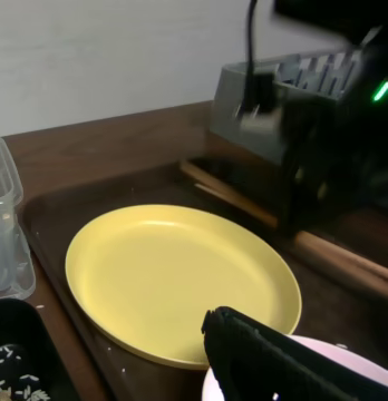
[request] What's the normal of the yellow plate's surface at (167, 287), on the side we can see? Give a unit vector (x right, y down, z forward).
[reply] [0.17, -0.83, -0.53]
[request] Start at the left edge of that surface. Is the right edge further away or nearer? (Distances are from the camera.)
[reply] Further away.
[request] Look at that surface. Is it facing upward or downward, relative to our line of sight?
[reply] Up.
